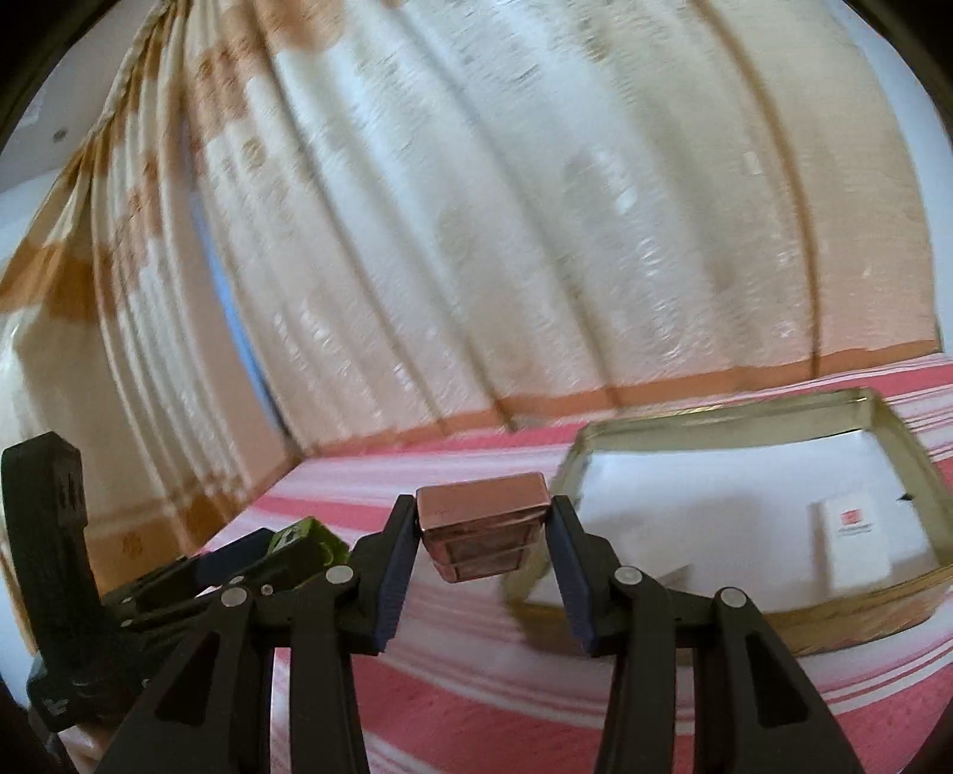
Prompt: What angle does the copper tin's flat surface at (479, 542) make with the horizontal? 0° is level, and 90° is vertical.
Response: 68°

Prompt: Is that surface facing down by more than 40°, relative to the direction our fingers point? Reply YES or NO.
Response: NO

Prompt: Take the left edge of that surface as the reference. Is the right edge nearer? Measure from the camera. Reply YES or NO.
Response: NO

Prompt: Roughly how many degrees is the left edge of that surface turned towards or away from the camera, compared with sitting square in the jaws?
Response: 13° towards the camera

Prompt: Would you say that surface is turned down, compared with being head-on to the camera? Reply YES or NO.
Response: YES

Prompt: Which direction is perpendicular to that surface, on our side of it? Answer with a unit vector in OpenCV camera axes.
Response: (0.22, 0.59, -0.78)

